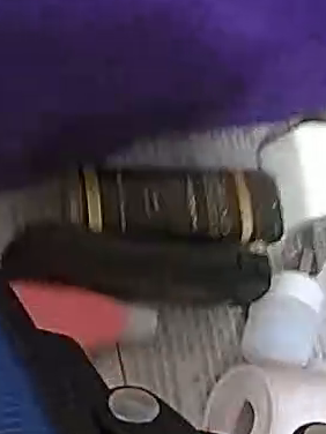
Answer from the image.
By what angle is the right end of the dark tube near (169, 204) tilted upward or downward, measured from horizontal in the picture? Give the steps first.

Ends: right (285, 208); left (51, 198)
Result: 3 degrees down

